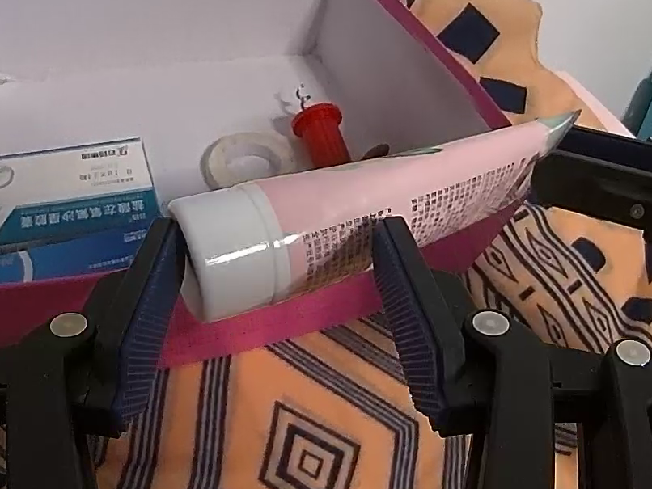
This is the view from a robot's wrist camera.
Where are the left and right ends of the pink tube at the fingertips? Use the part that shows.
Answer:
176,268 and 575,134
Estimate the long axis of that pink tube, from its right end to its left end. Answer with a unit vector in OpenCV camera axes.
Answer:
[-0.84, 0.28, -0.47]
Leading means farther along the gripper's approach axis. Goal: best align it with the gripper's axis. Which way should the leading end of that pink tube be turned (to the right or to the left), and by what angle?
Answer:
turn it to the left by 62°
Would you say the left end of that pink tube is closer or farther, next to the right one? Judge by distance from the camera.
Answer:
closer
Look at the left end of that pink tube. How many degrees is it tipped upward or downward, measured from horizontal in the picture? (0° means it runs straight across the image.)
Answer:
downward by 19°
